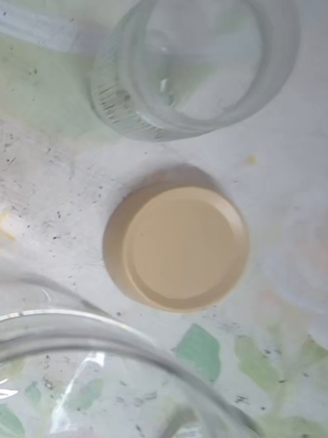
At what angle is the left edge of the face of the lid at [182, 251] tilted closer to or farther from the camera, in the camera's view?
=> 35° closer
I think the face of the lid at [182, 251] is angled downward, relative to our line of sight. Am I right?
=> yes
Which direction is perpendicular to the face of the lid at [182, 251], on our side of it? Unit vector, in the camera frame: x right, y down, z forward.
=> (0.54, 0.15, -0.83)
